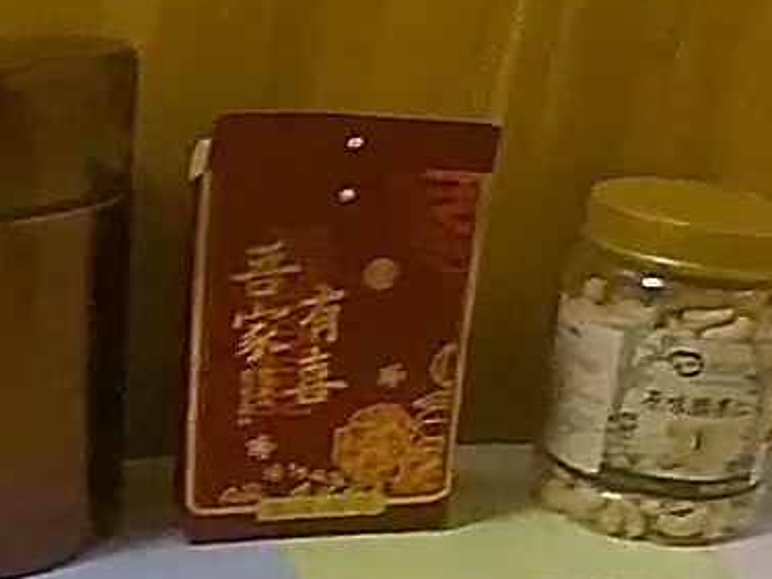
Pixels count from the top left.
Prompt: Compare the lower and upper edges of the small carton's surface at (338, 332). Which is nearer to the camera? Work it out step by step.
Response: Normal (right, down, forward): (0.21, 0.27, -0.94)
Result: The upper edge.

